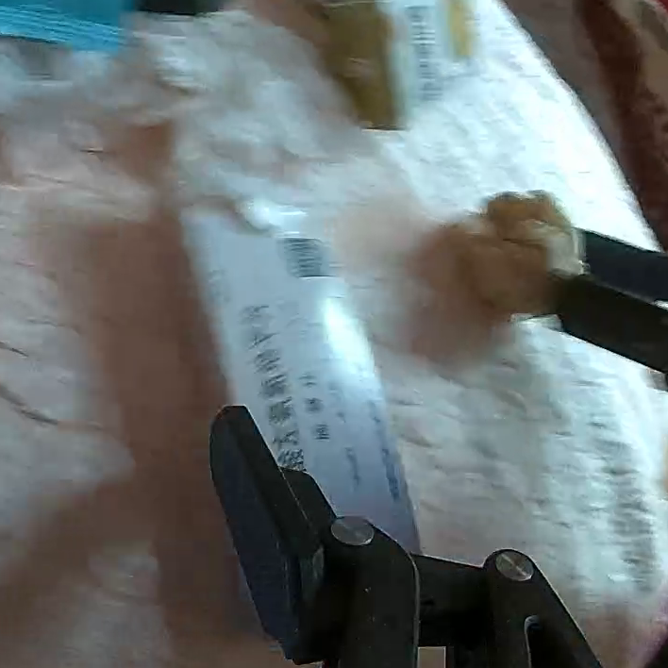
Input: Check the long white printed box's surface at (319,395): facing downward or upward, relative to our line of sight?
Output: Up
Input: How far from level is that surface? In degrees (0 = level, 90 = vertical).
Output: 3°
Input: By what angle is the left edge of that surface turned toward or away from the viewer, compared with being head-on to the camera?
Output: Toward by 32°
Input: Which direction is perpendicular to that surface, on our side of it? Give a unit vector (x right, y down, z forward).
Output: [0.52, -0.40, -0.76]
